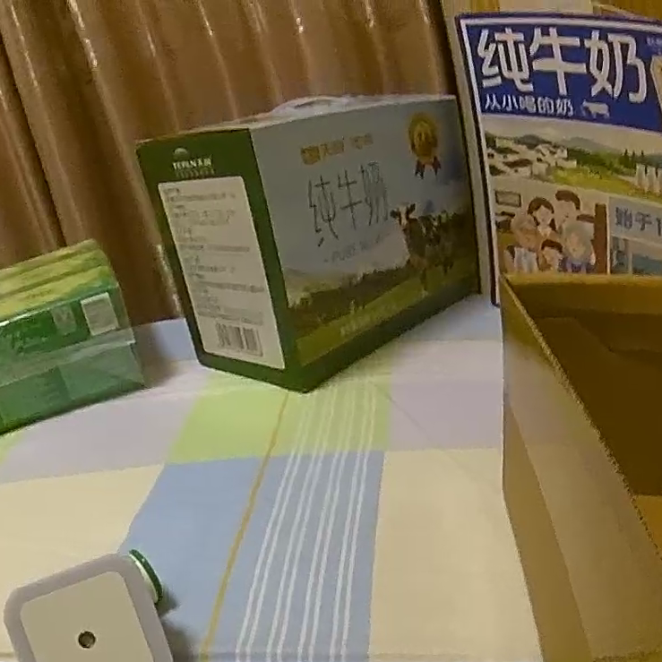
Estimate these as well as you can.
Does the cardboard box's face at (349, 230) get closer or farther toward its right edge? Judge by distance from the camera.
farther

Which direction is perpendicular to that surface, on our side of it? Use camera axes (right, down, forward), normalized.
[0.76, 0.14, -0.63]

